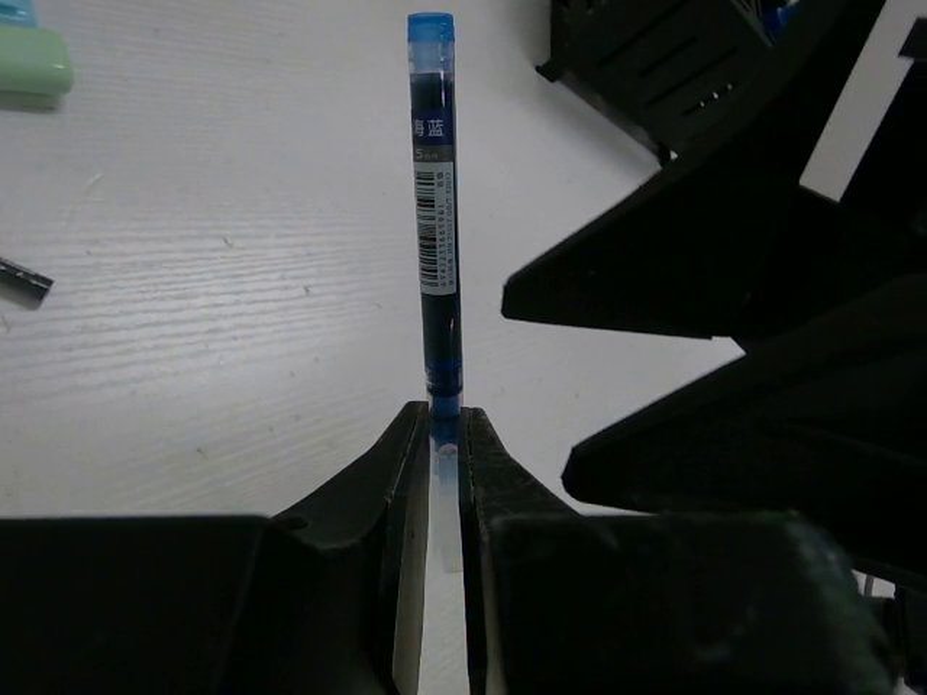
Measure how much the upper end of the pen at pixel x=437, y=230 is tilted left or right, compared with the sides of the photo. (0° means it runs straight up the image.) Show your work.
Ends: upper x=429, y=13; lower x=445, y=420
Result: Left by 2°.
